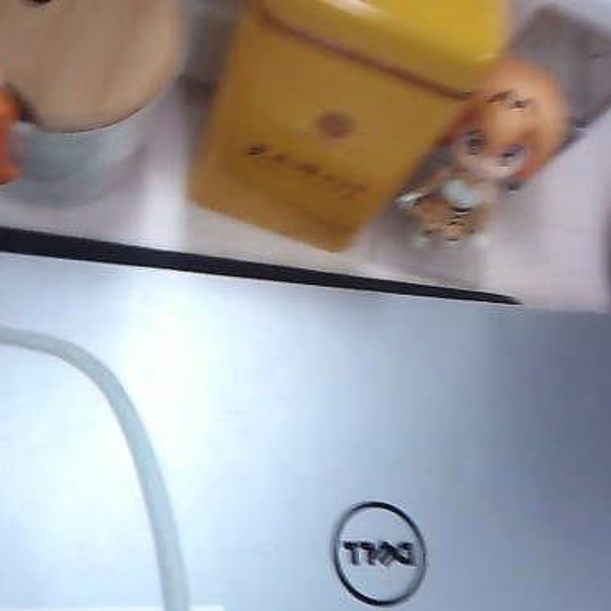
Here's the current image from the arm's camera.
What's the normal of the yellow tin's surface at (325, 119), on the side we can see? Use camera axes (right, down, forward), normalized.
x=-0.17, y=0.87, z=-0.46
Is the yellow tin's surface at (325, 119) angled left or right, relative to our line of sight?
Left
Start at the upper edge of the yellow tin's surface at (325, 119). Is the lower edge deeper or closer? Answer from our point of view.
Deeper
